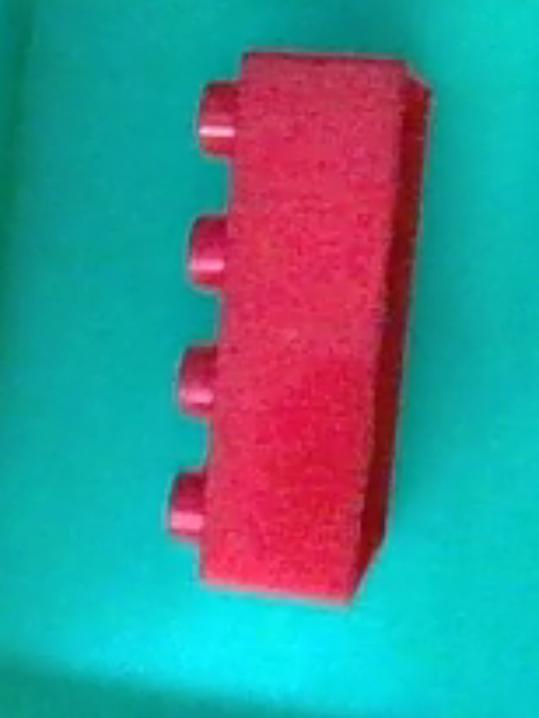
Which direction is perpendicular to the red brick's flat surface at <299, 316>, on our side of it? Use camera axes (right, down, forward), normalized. [-0.10, 0.14, -0.99]
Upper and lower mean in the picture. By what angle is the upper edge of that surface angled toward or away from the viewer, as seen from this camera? Toward by 6°
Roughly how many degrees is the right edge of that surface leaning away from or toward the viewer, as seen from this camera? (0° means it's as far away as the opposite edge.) Toward by 5°
